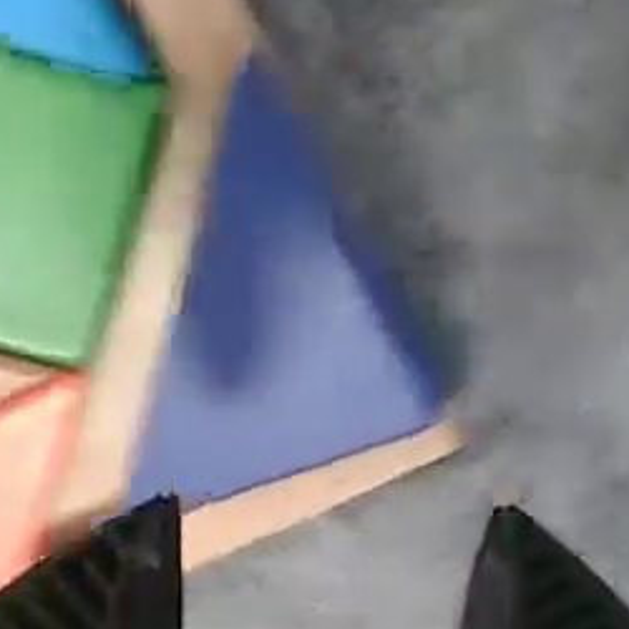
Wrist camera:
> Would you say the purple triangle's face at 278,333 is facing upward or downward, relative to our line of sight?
Down.
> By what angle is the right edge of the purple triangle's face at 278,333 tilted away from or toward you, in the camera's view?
Toward by 2 deg.
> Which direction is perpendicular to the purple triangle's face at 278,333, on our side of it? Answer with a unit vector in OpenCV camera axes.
(0.00, 0.43, -0.90)
